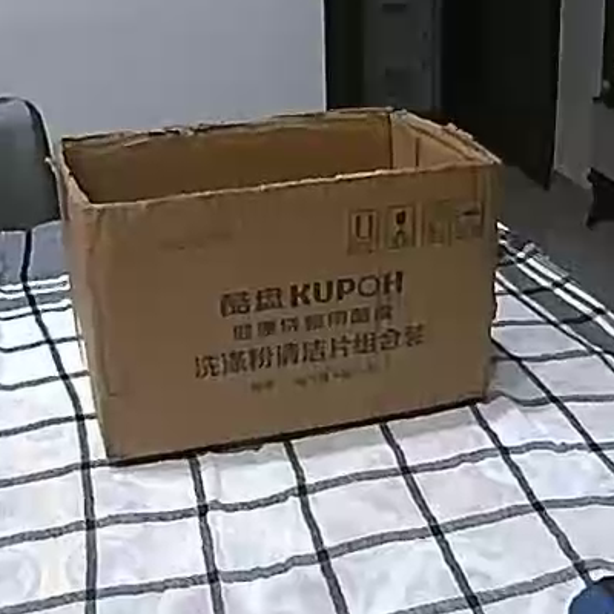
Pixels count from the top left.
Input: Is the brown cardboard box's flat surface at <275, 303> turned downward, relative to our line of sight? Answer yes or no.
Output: yes
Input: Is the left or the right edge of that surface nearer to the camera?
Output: the left edge
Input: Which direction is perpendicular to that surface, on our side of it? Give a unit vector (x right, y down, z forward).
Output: [0.31, 0.41, -0.86]
